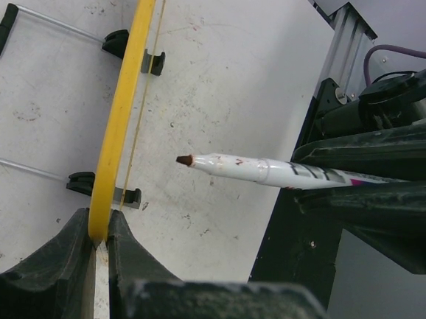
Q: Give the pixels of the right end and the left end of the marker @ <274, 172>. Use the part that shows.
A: <403, 186> and <176, 161>
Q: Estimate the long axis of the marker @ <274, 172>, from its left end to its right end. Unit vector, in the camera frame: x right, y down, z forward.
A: (0.87, 0.11, 0.48)
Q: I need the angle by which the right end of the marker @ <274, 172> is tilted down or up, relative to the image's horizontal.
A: 6° down
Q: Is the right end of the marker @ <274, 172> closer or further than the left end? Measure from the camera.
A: Further
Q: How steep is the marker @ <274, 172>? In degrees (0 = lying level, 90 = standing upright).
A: 12°
